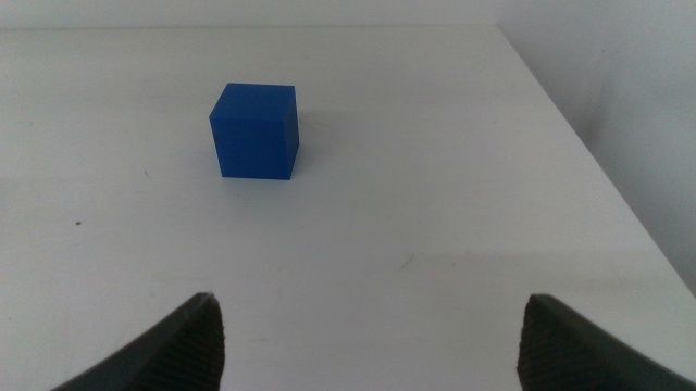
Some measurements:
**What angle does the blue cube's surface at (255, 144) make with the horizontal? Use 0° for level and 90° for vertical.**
87 degrees

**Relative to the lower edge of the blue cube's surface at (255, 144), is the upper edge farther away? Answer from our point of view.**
No

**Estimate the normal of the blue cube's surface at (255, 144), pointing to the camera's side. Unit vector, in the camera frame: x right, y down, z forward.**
x=-0.02, y=0.68, z=-0.74

